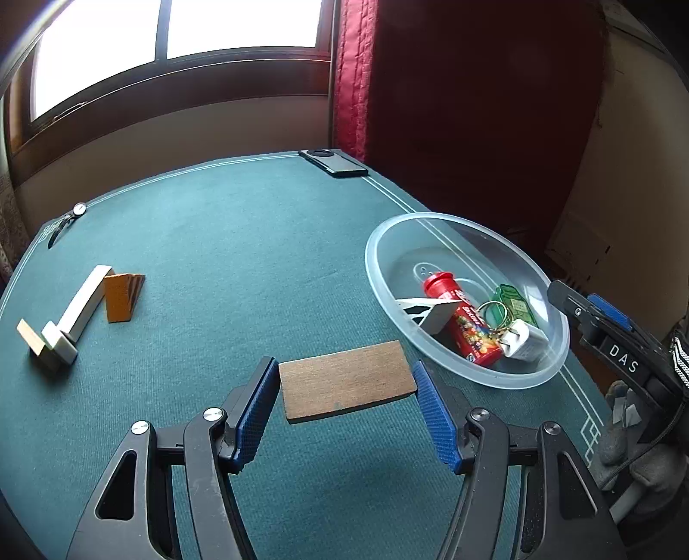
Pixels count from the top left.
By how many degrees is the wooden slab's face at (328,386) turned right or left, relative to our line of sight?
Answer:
left by 7 deg
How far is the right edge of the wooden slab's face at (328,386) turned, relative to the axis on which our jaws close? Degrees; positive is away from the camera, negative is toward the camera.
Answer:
-4
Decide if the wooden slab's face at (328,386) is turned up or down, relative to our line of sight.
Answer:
up
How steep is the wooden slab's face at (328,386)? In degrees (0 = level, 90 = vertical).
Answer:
11 deg
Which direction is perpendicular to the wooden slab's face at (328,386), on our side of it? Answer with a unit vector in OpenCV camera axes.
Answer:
[-0.06, -0.72, -0.70]
